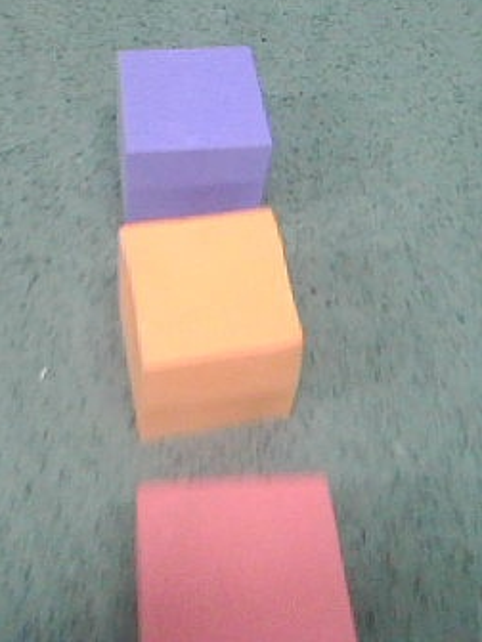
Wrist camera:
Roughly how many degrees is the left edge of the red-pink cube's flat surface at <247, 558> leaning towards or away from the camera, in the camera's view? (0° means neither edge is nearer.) Towards by 6°
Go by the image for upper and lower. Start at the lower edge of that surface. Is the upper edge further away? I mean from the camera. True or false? True
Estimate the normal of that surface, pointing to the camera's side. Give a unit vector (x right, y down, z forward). (0.09, -0.49, -0.87)
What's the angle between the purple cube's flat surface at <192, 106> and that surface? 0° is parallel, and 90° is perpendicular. 0°
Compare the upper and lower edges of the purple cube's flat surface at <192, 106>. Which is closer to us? Lower
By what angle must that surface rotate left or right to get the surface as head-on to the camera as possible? Turn it left by 4°
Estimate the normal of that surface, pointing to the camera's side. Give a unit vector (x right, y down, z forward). (0.09, -0.50, -0.86)
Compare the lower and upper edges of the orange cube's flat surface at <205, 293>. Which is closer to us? Lower
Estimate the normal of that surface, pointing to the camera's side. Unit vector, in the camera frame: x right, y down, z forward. (0.08, -0.49, -0.87)
